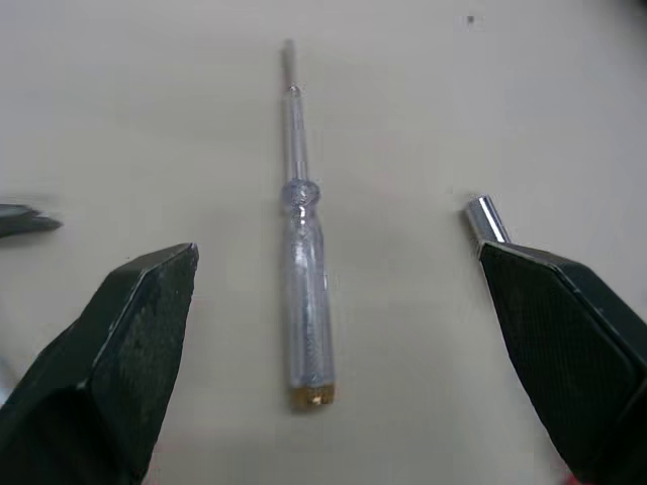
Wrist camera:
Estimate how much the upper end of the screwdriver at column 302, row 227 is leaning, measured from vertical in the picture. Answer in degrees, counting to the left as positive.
4
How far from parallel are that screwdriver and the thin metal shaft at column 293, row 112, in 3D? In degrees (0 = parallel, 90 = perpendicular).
0°
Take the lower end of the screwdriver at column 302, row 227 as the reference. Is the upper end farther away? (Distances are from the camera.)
Yes
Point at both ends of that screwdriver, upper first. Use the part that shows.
column 288, row 40 and column 316, row 408
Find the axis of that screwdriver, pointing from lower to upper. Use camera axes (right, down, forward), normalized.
(-0.09, -0.94, 0.34)
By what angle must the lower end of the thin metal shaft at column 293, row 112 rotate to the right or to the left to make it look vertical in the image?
Turn it left by 4°
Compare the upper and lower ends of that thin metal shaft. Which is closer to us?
Lower
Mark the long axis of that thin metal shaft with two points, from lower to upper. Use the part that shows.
column 298, row 178 and column 288, row 39
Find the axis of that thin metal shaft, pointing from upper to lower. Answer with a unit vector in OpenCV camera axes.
(0.09, 0.94, -0.34)
